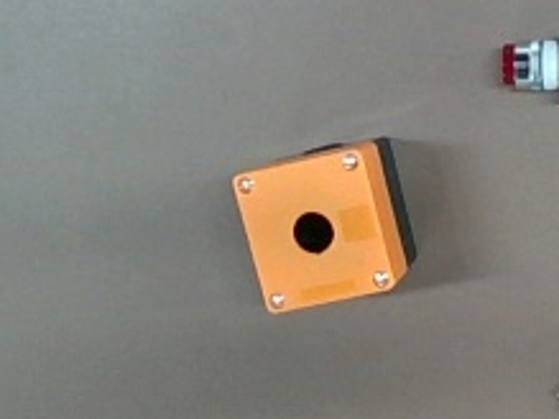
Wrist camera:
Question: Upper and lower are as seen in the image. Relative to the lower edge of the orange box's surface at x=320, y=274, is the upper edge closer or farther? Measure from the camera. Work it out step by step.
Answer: Normal (right, down, forward): [-0.32, 0.19, -0.93]
Result: Closer

